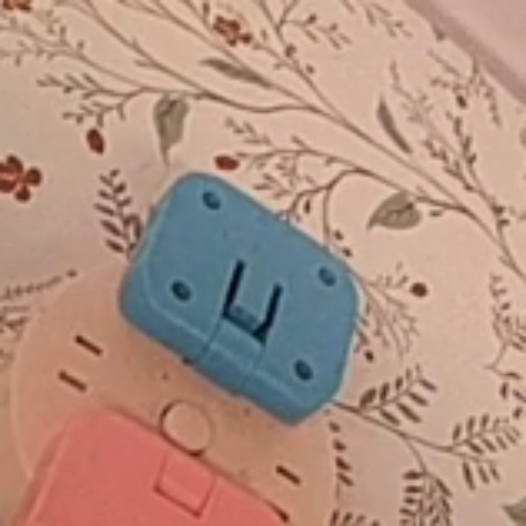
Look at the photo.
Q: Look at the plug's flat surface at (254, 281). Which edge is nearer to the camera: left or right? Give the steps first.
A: Normal (right, down, forward): (0.52, -0.50, -0.69)
Result: The left edge.
